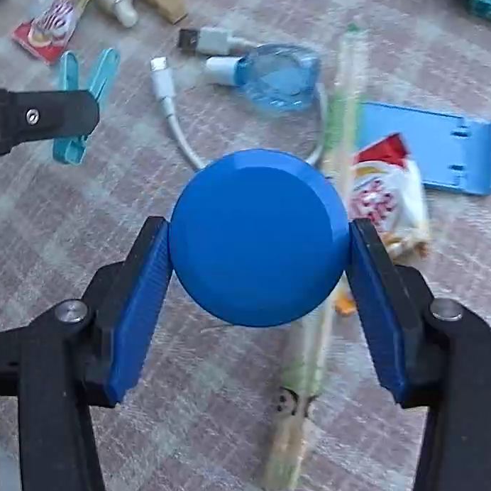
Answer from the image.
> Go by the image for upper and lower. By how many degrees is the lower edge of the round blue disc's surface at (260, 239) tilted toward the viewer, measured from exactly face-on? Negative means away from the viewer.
-6
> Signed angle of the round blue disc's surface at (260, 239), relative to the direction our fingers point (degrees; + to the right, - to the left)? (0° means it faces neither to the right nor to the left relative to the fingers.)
-2
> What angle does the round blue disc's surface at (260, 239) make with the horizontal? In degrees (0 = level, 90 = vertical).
18°
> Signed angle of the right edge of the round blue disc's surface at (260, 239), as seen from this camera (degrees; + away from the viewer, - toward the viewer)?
-2
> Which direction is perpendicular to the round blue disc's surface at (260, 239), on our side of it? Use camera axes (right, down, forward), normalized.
x=-0.06, y=0.12, z=-0.99
